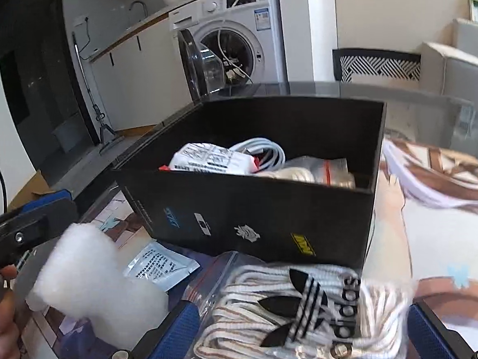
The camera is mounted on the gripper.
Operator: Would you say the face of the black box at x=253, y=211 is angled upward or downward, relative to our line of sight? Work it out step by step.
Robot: Normal (right, down, forward): x=-0.48, y=0.56, z=-0.67
Result: Down
